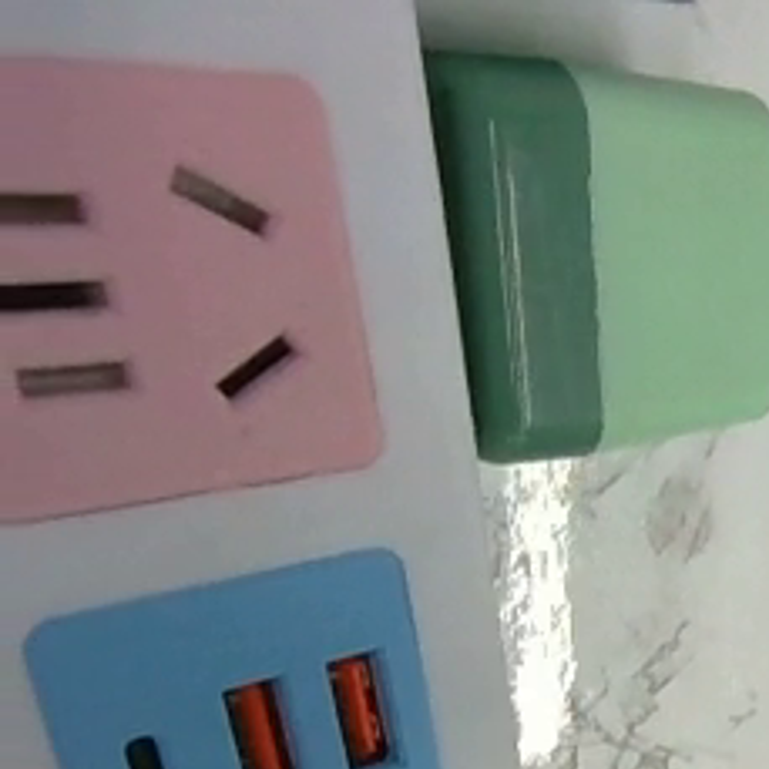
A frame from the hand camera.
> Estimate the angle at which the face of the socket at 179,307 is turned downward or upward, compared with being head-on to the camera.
5° down
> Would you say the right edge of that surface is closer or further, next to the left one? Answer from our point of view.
Further
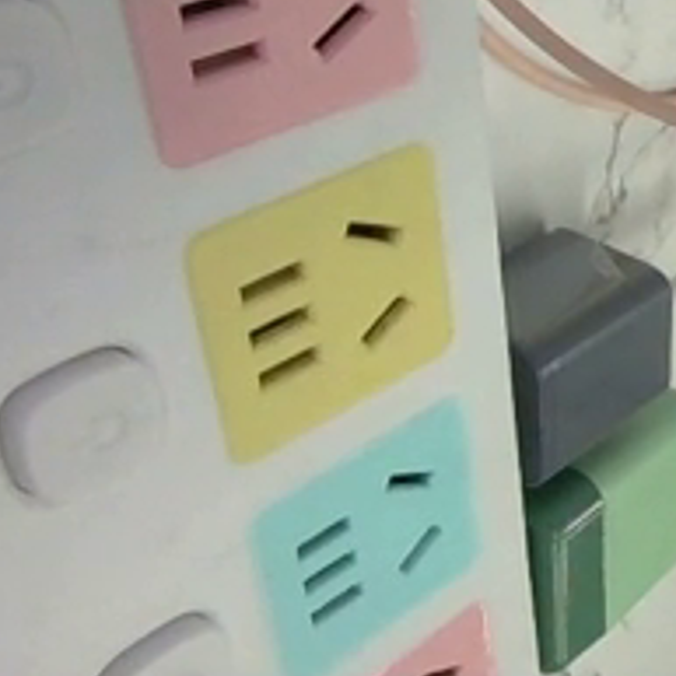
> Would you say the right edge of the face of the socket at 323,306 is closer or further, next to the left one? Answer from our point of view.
Further
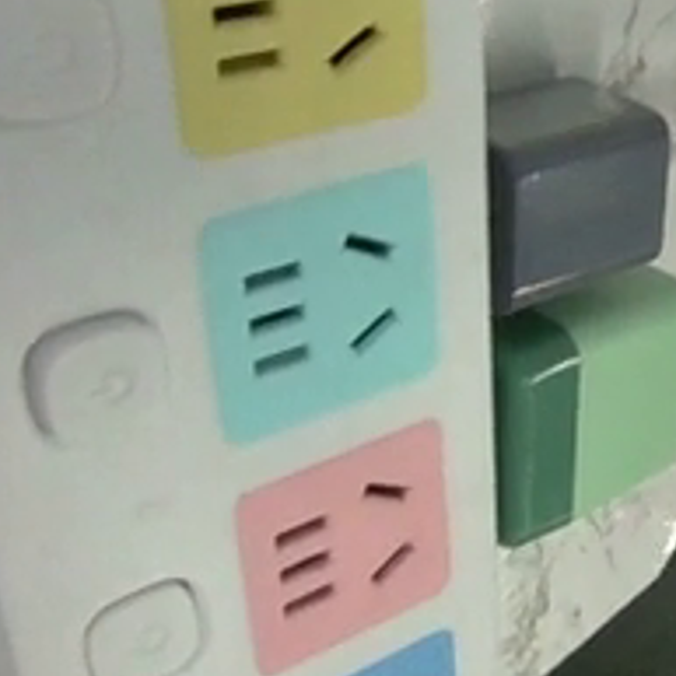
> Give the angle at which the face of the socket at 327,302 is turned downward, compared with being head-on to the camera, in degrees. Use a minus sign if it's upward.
25
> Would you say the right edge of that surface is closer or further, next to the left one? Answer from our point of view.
Further
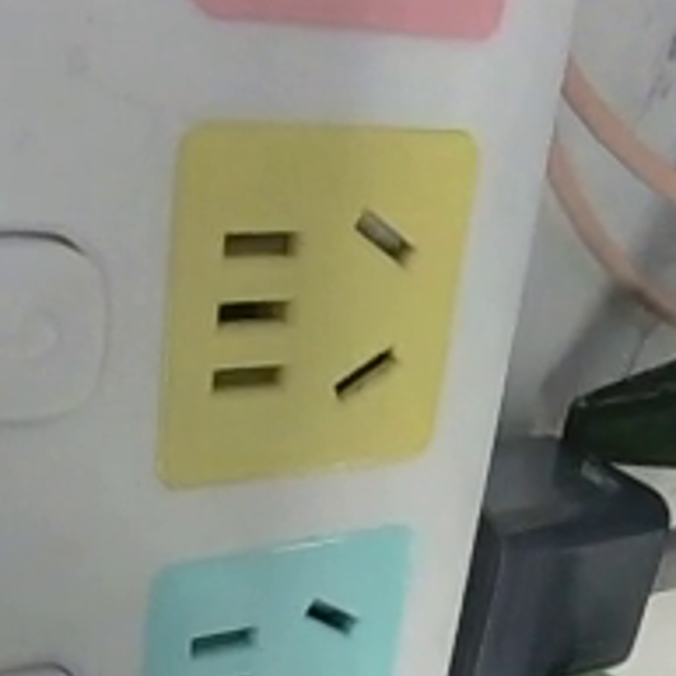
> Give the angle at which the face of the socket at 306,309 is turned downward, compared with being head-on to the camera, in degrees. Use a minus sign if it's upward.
20
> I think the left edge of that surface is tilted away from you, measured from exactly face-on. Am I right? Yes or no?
No
